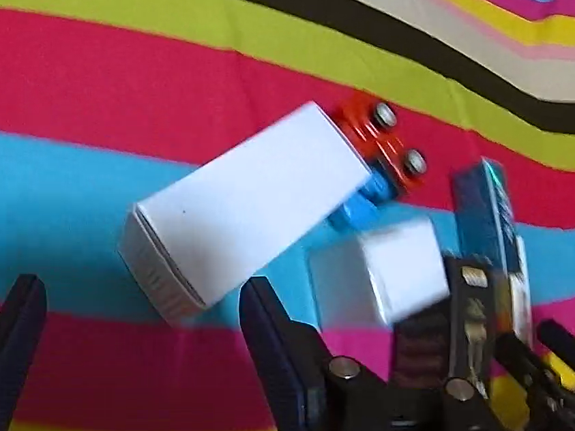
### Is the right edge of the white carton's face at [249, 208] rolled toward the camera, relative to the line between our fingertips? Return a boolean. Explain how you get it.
Normal (right, down, forward): [0.50, -0.28, -0.82]
Line between the fingertips: [0.94, -0.01, 0.35]
Result: false

